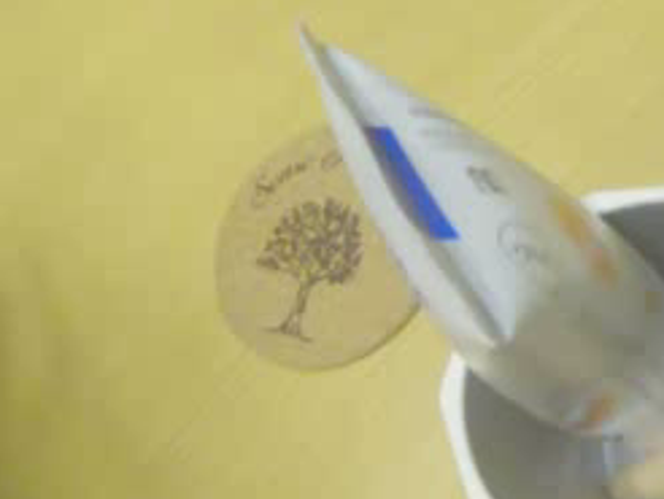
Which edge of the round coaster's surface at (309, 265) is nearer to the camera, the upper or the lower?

The lower edge.

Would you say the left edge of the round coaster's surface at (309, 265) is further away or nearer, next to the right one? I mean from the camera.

Further away.

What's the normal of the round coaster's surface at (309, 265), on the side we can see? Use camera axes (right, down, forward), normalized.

[-0.56, -0.37, -0.74]

